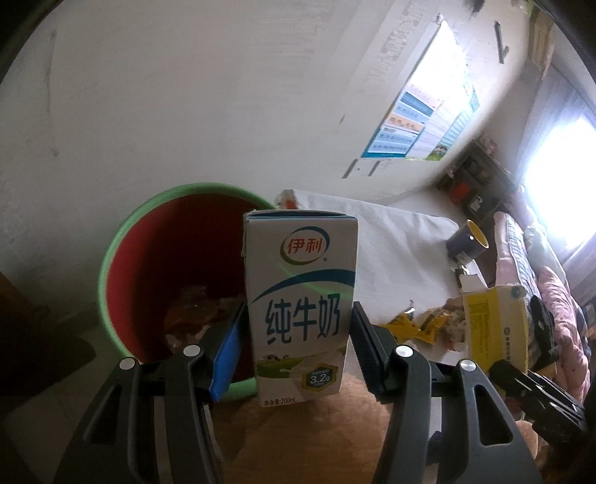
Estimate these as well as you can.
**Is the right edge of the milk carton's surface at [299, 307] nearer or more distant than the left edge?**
More distant

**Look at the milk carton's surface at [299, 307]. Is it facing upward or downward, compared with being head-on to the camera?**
Downward

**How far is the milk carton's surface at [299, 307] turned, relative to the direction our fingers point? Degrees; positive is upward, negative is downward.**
3

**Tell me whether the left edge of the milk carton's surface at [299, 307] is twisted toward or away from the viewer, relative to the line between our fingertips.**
Toward the viewer

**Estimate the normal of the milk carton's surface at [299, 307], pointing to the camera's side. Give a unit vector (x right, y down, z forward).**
(0.22, 0.17, -0.96)

